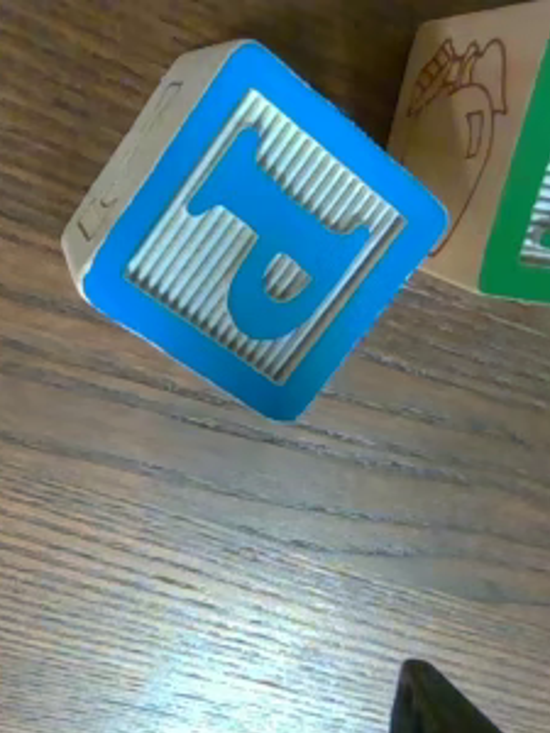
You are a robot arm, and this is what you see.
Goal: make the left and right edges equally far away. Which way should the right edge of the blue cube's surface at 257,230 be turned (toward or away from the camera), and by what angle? Turn it toward the camera by 16 degrees
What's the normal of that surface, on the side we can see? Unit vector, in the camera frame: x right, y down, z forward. [0.28, 0.30, -0.91]
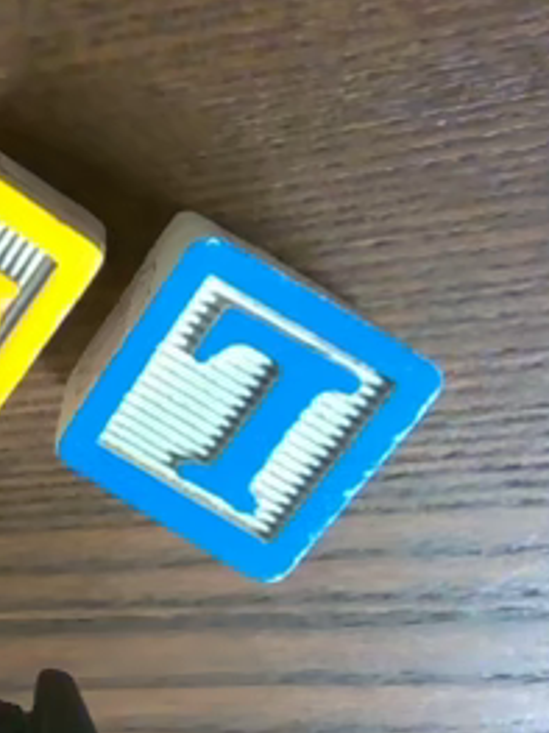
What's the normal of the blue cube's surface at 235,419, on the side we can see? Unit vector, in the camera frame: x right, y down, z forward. [0.15, 0.22, -0.96]
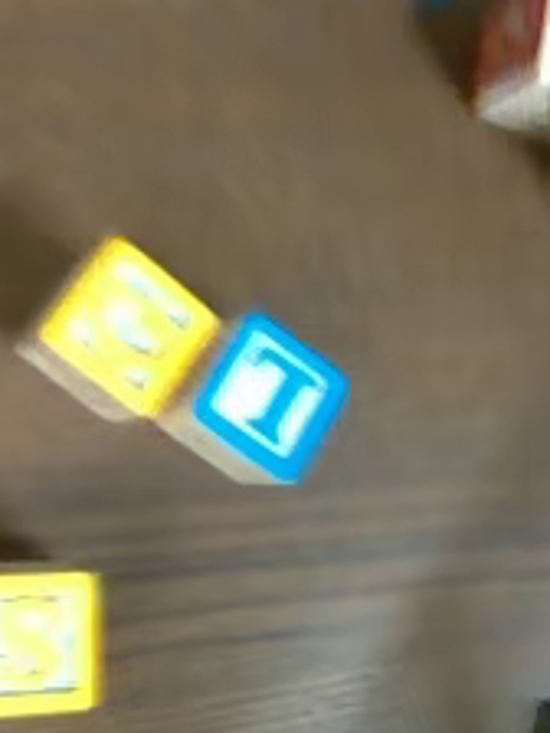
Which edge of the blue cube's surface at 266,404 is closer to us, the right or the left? The left edge
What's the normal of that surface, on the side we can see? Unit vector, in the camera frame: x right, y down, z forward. [0.41, -0.10, -0.91]
